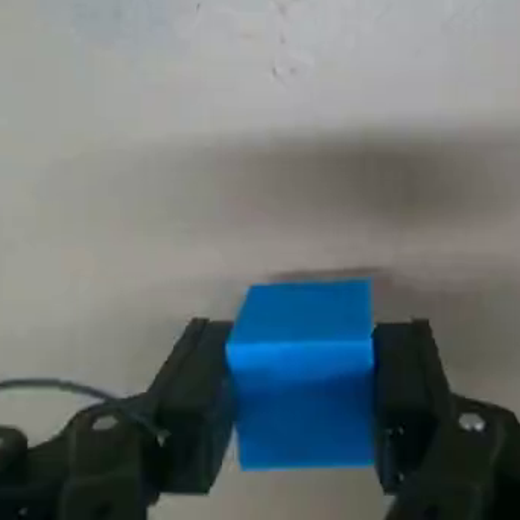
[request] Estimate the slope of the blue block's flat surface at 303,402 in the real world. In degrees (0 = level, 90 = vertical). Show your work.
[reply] Normal (right, down, forward): x=-0.14, y=0.36, z=-0.92
Up: x=-0.17, y=0.29, z=-0.94
Result: 5 degrees
